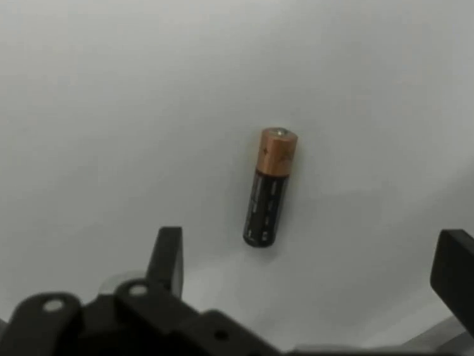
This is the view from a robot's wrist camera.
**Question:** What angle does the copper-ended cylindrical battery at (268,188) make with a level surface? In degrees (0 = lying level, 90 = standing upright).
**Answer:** 0°.

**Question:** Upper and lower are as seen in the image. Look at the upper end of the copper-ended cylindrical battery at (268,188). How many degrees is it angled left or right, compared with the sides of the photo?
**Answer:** 11° right.

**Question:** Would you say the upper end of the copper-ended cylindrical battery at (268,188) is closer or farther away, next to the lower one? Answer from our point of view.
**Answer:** Closer.

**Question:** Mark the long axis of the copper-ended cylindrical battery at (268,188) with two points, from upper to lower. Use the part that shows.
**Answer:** (280,127) and (256,247)

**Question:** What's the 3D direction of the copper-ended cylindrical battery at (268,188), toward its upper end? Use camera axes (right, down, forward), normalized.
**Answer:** [0.15, -0.91, -0.38]

